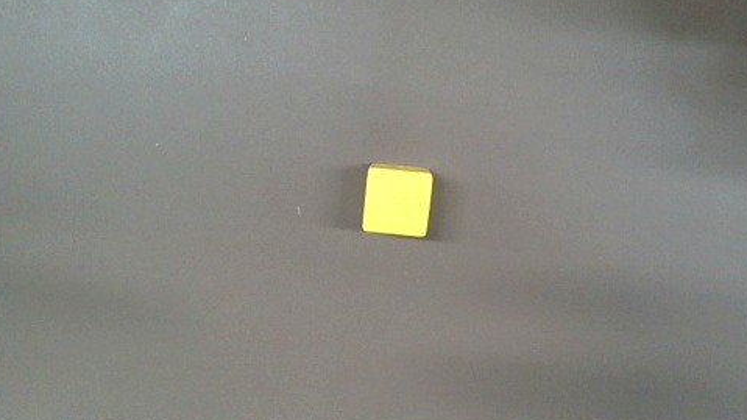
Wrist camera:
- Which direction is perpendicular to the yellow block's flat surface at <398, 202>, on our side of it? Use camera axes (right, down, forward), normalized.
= [-0.04, 0.13, -0.99]
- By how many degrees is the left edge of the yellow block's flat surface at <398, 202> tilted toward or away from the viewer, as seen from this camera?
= 0 deg.
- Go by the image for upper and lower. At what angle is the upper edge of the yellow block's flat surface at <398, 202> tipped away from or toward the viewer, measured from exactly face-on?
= 7 deg toward.
